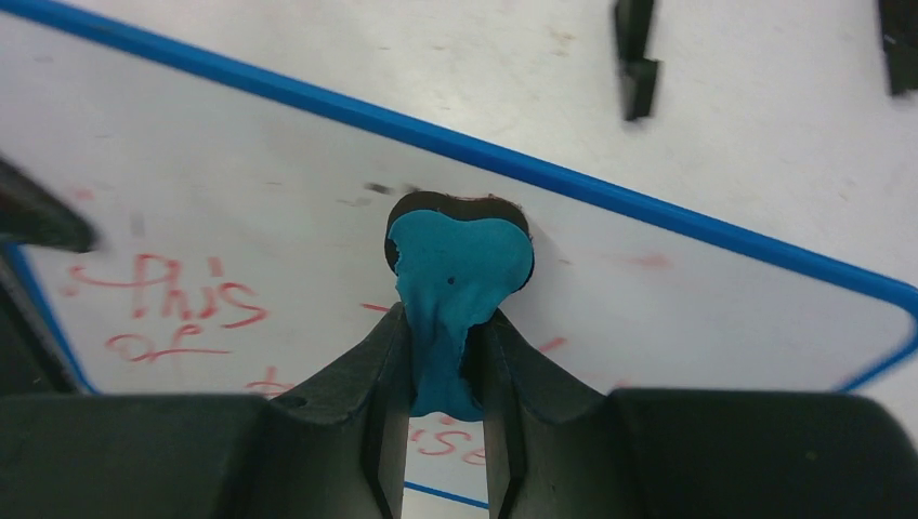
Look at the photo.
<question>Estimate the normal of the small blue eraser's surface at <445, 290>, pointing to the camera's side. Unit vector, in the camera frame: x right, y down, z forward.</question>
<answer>x=0.04, y=0.32, z=-0.95</answer>
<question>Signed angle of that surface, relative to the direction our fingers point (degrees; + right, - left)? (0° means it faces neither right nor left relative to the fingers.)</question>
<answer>2</answer>
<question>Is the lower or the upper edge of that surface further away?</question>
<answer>the lower edge</answer>
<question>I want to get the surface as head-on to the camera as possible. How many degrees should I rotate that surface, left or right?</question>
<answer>turn it 1° left</answer>
